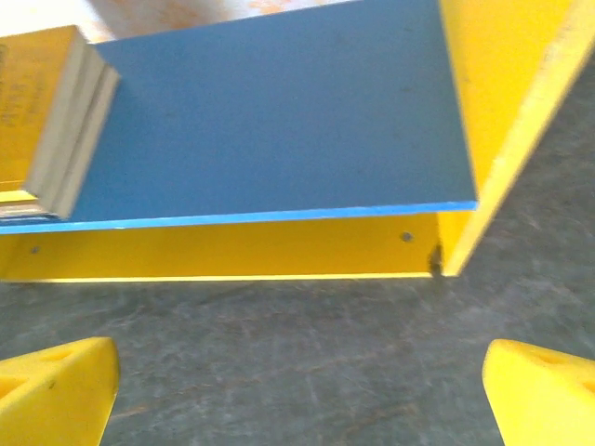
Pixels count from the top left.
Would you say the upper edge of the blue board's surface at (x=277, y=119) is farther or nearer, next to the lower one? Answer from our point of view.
farther
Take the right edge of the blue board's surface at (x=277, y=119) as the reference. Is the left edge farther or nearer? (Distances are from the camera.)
farther
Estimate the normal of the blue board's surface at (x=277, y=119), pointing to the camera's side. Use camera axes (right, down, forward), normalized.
(-0.20, -0.42, -0.88)
